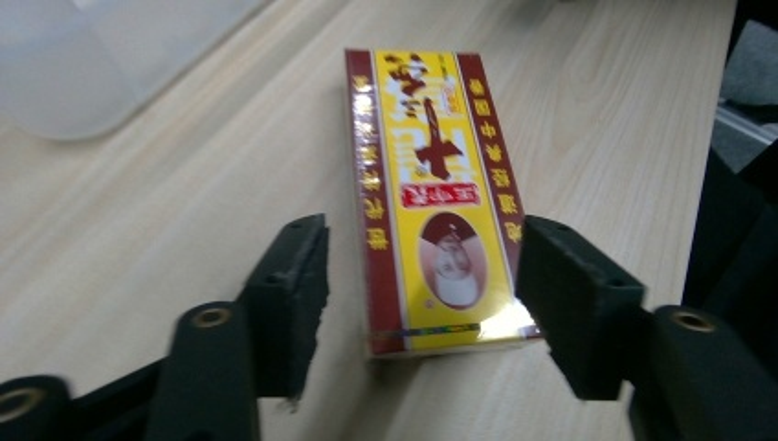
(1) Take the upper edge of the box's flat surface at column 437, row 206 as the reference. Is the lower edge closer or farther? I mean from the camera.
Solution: closer
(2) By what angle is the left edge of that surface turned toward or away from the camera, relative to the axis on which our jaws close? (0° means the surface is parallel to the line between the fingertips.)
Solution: 8° toward
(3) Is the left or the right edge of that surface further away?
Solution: right
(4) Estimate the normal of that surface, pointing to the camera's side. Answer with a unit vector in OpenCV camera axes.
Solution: x=0.14, y=-0.42, z=-0.90
